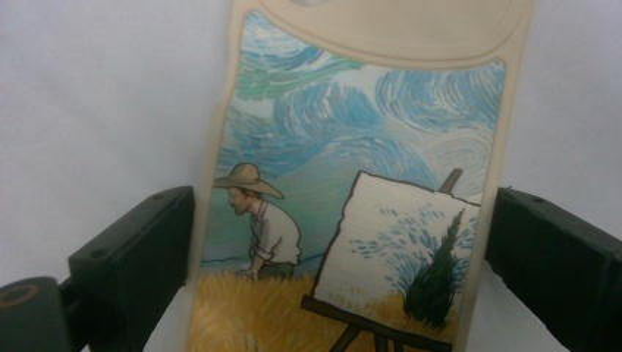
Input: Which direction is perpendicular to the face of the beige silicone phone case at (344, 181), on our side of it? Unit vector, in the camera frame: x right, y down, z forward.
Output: [0.03, -0.01, -1.00]
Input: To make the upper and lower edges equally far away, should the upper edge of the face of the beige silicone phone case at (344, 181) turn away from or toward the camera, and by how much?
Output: 0°
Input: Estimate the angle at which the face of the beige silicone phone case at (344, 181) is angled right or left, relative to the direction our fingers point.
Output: Right by 1°
